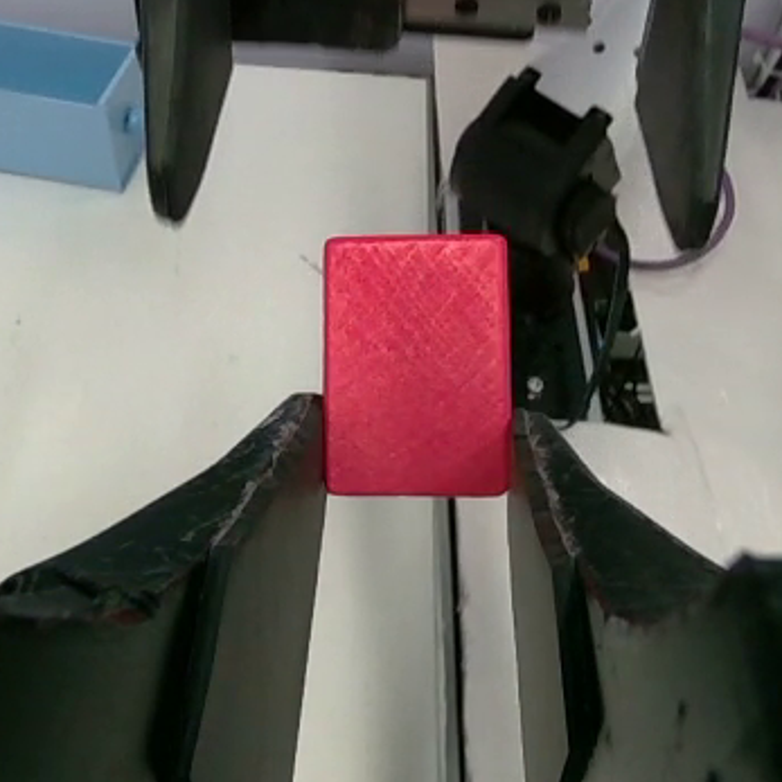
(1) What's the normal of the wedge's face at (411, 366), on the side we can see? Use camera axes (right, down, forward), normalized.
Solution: [-0.08, -0.09, -0.99]
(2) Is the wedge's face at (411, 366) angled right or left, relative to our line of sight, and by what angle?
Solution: Left by 3°
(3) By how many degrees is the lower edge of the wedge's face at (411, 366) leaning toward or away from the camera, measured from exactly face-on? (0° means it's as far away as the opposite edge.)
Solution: Toward by 7°
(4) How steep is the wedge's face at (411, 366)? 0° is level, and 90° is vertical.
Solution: 32°
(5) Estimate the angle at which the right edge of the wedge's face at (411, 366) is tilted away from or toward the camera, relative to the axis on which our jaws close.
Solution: Toward by 1°
